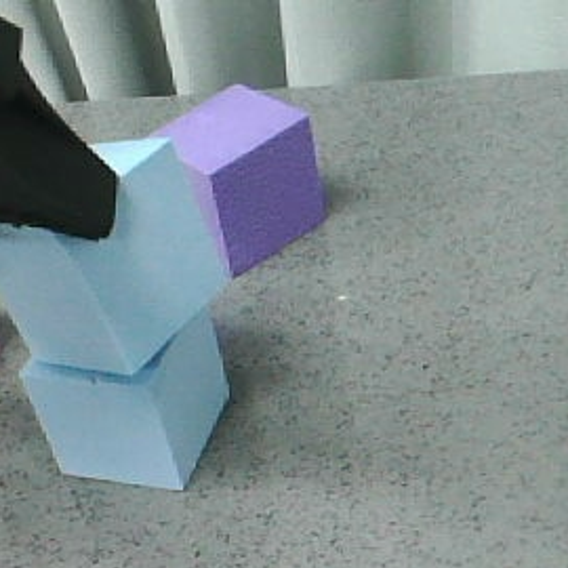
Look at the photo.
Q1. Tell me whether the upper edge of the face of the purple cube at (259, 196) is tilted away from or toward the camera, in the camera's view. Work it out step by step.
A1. Normal (right, down, forward): (0.63, 0.37, -0.68)
Result: Toward the camera

